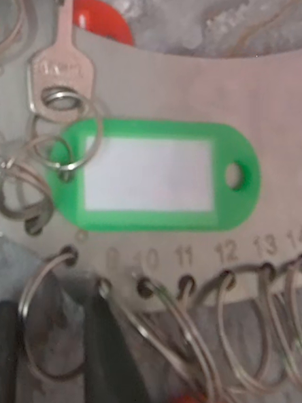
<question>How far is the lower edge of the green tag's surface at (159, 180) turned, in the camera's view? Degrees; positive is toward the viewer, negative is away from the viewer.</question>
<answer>-5</answer>
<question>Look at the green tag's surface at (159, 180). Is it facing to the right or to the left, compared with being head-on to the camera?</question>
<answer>Right.</answer>
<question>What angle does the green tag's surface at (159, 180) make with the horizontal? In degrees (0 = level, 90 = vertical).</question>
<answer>2°.</answer>
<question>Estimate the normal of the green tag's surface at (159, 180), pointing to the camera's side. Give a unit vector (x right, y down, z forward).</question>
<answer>[0.36, 0.11, -0.92]</answer>
